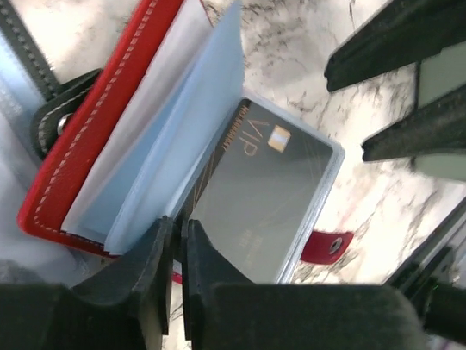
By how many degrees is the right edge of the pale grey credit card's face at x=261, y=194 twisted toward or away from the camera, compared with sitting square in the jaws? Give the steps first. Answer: Normal (right, down, forward): x=0.26, y=-0.17, z=-0.95
Line between the fingertips: x=0.99, y=0.00, z=0.12
Result: 9° away
